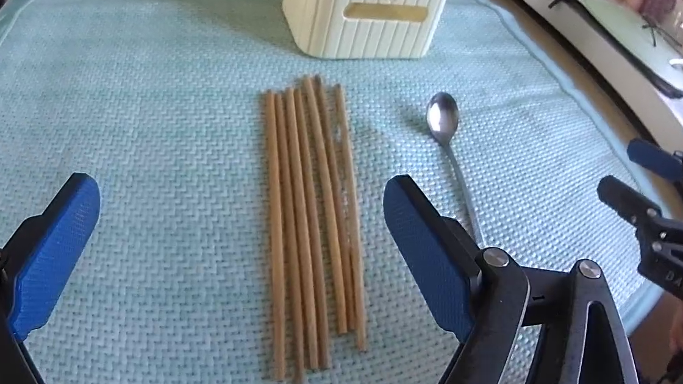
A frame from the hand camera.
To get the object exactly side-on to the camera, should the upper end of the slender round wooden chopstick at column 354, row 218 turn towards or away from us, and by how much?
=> turn it towards us by 34 degrees
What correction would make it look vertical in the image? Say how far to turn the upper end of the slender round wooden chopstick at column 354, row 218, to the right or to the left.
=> turn it to the right by 5 degrees
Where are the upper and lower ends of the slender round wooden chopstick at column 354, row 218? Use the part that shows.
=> column 338, row 85 and column 360, row 351
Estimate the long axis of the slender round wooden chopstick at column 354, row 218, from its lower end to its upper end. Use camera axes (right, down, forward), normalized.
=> (-0.08, -0.82, 0.56)
